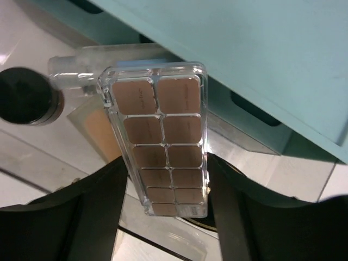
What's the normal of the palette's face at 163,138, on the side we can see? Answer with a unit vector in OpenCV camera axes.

x=-0.08, y=0.62, z=-0.78

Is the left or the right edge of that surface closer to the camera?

Right.

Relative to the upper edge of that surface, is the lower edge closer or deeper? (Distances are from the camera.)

Deeper.

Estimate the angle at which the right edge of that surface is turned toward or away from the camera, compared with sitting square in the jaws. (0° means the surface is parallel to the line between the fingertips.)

Toward by 4°.

